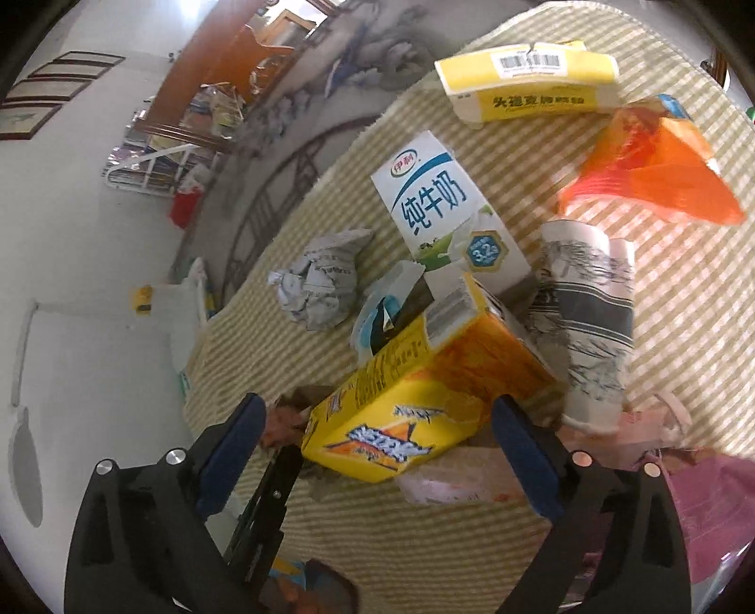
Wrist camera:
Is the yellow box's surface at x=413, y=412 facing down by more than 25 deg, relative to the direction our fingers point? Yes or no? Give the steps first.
Normal (right, down, forward): (-0.07, 0.49, -0.87)
Fingers: (0.00, -0.22, 0.98)
Result: No

